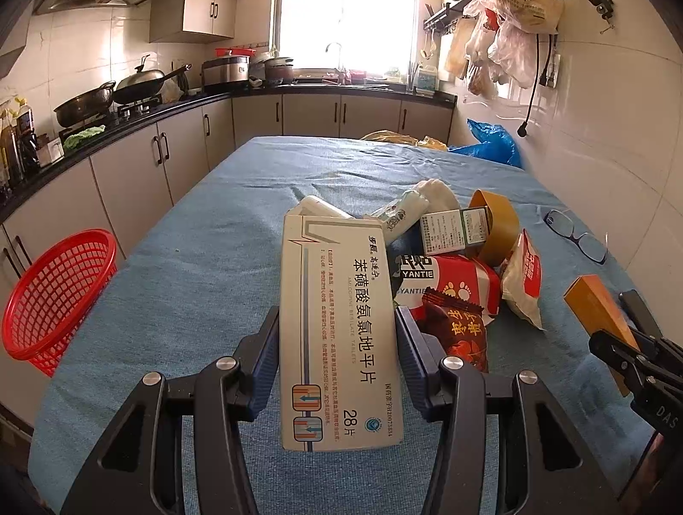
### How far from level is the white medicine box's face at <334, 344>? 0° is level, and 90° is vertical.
26°.

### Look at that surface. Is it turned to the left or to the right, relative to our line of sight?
Right.

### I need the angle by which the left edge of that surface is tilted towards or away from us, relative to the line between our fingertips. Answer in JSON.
{"direction": "towards", "degrees": 8}

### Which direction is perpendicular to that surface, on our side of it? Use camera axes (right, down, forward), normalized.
(0.17, -0.42, -0.89)

